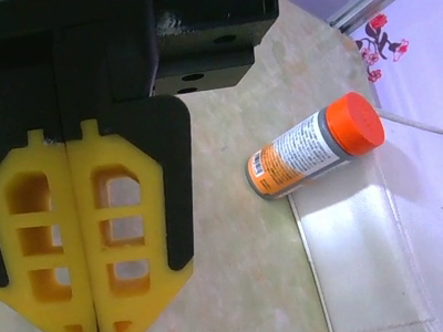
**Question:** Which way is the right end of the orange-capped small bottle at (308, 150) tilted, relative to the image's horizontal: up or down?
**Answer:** up

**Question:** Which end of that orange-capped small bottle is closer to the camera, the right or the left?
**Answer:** right

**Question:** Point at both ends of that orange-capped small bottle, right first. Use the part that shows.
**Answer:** (376, 112) and (249, 183)

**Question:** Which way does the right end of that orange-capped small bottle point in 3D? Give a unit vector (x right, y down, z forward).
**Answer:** [0.70, -0.45, -0.56]

